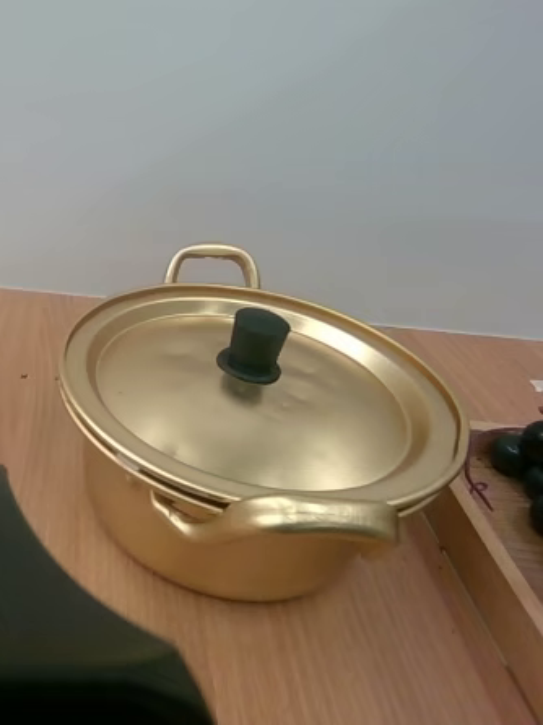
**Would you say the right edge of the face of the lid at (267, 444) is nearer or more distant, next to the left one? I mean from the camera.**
More distant.

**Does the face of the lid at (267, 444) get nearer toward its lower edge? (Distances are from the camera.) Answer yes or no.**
Yes.

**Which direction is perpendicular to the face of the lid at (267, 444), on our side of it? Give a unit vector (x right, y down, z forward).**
[0.21, -0.84, -0.50]

